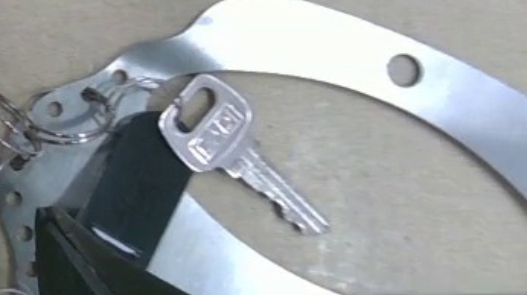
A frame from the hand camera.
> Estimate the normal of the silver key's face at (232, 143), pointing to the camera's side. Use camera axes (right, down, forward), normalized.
x=0.37, y=0.00, z=-0.93
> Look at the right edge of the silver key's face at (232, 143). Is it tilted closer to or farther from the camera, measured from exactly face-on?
farther
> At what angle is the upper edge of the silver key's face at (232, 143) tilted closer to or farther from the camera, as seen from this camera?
0°
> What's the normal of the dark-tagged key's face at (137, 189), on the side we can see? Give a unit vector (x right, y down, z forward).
x=0.43, y=-0.02, z=-0.90
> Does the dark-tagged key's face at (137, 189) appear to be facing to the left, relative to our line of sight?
no
